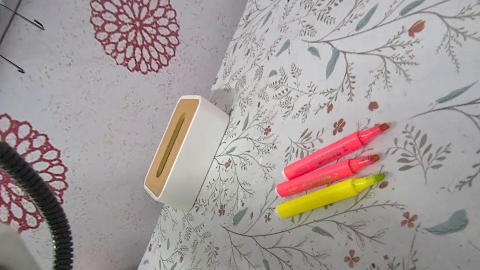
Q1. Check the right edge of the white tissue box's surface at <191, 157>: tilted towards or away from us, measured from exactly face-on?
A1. away

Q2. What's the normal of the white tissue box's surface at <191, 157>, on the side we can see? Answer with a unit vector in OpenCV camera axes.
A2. x=0.44, y=0.07, z=-0.89

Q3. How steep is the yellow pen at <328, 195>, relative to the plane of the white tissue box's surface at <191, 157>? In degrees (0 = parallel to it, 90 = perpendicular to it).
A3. 58 degrees

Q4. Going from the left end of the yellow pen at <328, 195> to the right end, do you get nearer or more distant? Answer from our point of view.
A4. nearer

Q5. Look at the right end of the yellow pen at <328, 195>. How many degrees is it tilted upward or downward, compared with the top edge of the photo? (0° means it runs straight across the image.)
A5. 19 degrees up

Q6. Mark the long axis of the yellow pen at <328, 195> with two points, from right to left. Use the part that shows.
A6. <384, 176> and <277, 213>

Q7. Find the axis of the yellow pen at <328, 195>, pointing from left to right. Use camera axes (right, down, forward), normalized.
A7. x=0.63, y=-0.40, z=-0.67

